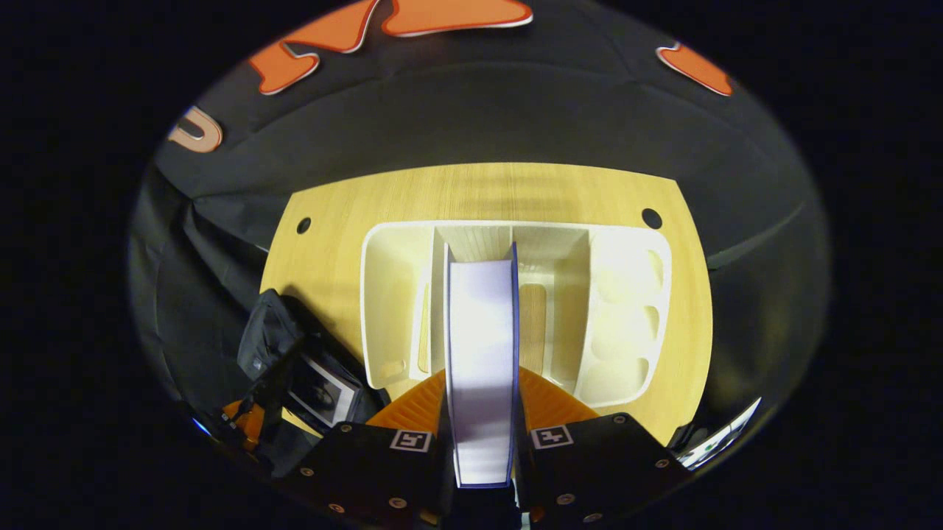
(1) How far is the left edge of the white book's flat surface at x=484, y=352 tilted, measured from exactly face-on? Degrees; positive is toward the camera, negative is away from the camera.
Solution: -3
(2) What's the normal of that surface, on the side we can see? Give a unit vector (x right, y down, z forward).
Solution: x=-0.11, y=-0.32, z=-0.94
